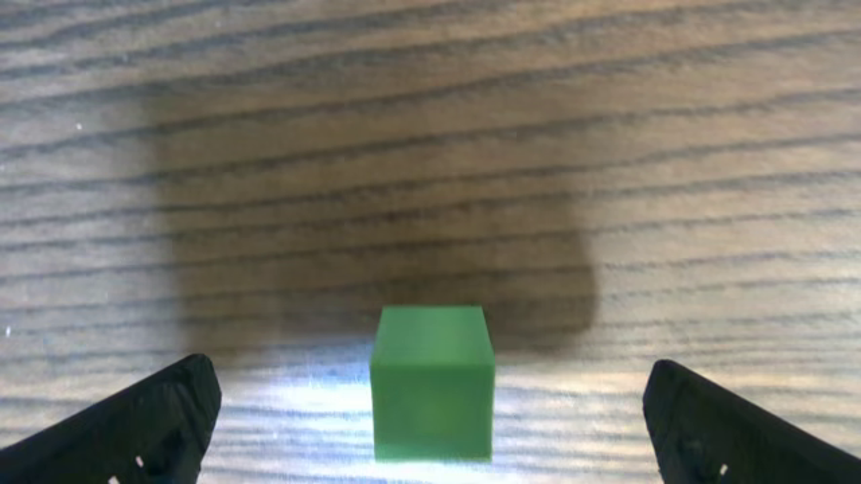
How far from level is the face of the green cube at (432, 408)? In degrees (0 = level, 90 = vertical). 0°
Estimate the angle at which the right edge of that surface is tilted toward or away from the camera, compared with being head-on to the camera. 0°
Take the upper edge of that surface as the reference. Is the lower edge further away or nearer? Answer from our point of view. further away
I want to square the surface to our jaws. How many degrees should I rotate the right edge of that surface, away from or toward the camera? turn it toward the camera by 4°
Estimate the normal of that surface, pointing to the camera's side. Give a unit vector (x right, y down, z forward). x=0.00, y=0.24, z=-0.97
